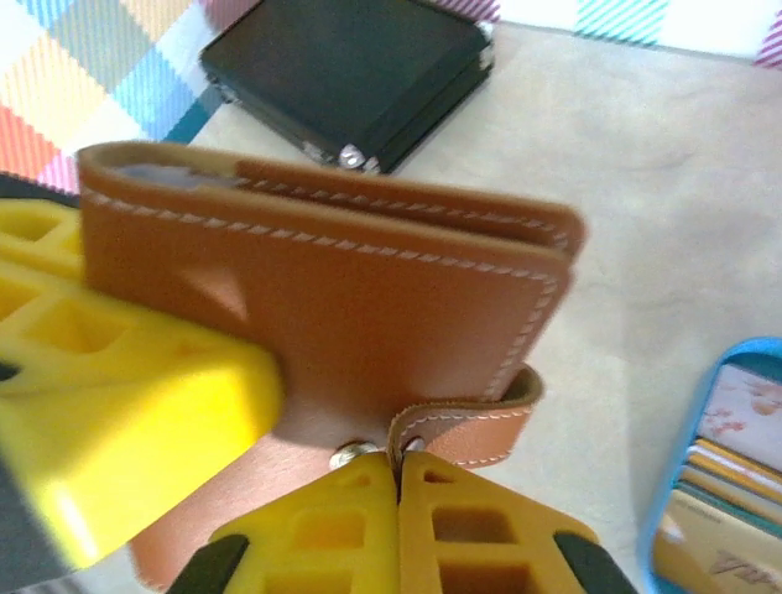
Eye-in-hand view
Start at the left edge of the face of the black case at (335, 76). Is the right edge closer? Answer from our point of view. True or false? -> true
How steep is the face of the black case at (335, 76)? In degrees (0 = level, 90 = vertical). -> 0 degrees
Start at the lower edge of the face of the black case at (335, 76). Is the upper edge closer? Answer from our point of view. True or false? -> false
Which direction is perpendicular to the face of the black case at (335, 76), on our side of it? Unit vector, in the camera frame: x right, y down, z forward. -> x=-0.25, y=-0.42, z=-0.87
